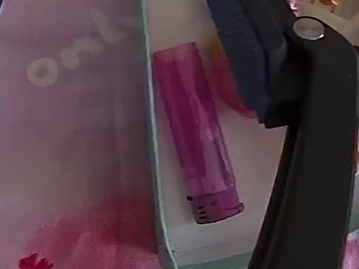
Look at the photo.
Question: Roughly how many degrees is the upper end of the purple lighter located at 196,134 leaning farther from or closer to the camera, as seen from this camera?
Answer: 8° closer to the camera

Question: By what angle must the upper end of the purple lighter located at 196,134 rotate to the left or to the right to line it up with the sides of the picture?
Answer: Turn it 14° to the right

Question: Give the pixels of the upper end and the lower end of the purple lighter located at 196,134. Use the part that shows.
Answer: 174,46 and 218,221

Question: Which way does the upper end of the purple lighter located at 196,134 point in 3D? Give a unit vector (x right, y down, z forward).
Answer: x=-0.24, y=-0.96, z=-0.13

